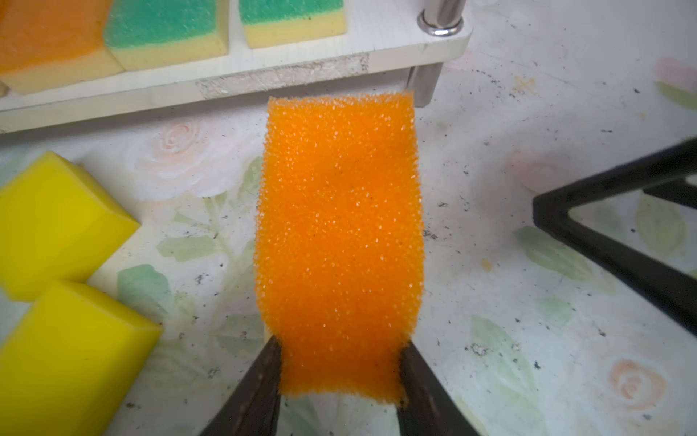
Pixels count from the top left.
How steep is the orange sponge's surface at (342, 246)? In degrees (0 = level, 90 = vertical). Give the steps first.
Normal (right, down, forward): x=0.01, y=-0.23, z=-0.97
Up: x=-0.01, y=-0.37, z=-0.93
Result: 9°
